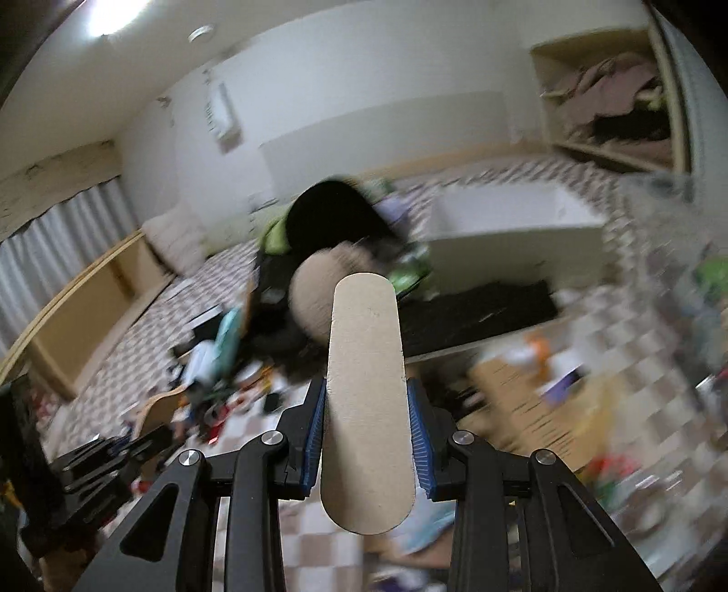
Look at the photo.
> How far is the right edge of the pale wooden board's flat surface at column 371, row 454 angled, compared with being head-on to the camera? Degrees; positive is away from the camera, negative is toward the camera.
3
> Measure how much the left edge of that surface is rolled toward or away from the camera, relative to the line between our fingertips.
2 deg toward
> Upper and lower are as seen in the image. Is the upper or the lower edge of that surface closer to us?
lower
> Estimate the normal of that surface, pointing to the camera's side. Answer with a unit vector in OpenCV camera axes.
(0.03, -0.67, -0.74)
